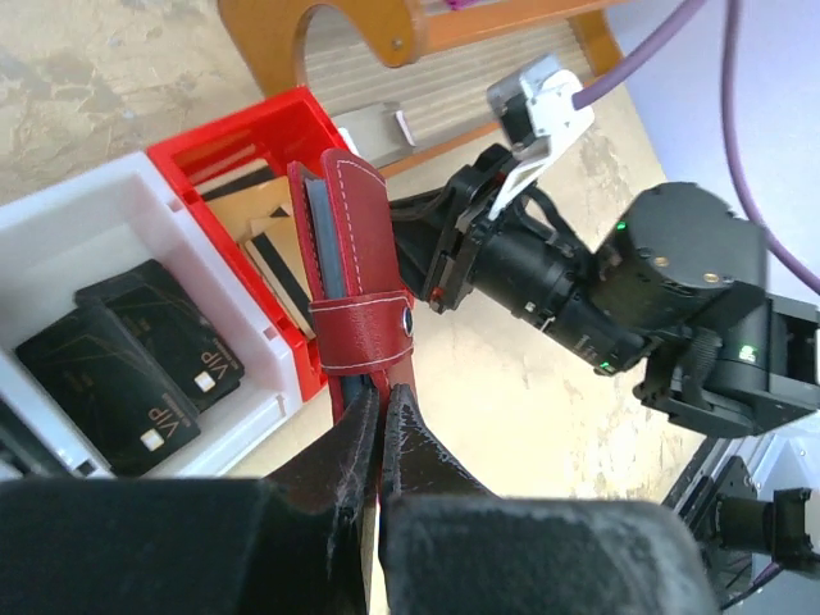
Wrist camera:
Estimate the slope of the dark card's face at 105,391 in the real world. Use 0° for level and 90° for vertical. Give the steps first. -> Normal (right, down, forward): (0.27, -0.16, -0.95)
Up: (0.53, -0.19, -0.83)
Result: 17°
